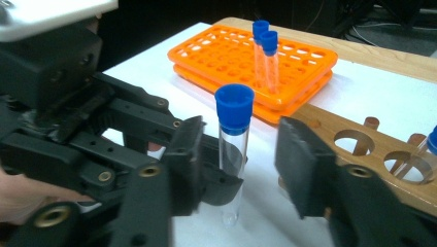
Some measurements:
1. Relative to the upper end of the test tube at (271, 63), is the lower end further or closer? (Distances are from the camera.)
further
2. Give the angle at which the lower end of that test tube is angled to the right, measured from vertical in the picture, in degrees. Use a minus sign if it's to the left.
4
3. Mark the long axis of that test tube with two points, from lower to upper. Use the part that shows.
(273, 93) and (268, 31)
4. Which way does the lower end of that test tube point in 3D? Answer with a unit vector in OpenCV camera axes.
x=0.23, y=0.64, z=0.74
